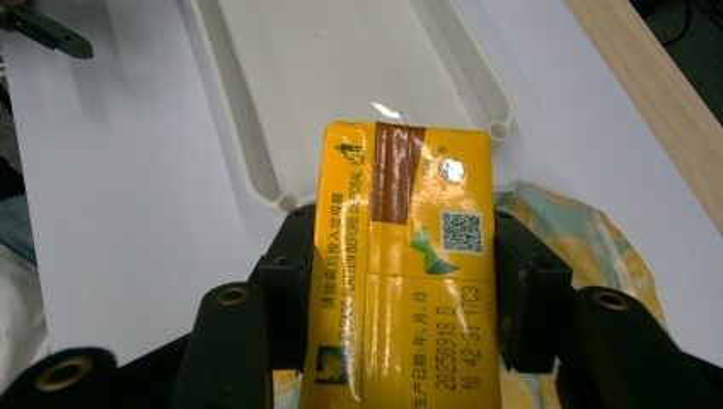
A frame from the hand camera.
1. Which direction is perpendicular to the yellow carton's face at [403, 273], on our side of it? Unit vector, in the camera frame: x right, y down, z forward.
x=0.01, y=-0.31, z=-0.95
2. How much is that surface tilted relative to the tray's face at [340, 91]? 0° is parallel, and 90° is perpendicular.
1°.
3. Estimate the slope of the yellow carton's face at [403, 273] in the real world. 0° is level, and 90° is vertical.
2°.
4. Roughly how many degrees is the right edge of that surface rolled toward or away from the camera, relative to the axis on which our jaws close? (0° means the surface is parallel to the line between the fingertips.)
0°.
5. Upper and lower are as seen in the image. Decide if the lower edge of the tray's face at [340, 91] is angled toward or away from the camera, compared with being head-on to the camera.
Toward.
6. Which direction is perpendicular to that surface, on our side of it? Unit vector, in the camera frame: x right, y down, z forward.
x=0.03, y=-0.31, z=-0.95
